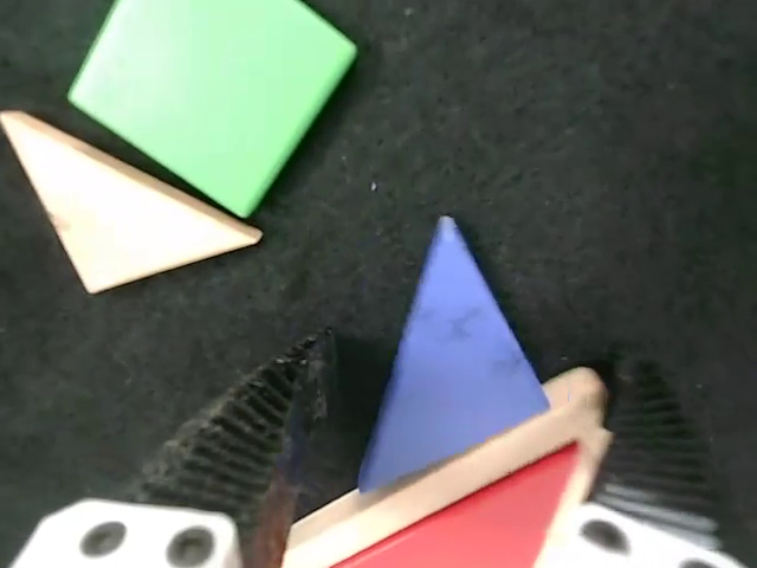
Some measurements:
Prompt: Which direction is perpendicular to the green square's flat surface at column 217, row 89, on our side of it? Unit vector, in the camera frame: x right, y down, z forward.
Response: [0.02, 0.40, -0.92]

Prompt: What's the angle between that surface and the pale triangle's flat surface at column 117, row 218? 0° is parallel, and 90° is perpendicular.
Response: 2 degrees.

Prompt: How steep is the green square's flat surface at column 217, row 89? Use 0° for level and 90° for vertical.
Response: 1 degree.

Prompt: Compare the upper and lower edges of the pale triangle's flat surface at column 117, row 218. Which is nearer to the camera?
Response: Upper.

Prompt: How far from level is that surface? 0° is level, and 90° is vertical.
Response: 2 degrees.

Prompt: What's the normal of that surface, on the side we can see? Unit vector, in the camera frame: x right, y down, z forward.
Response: [0.01, 0.38, -0.93]

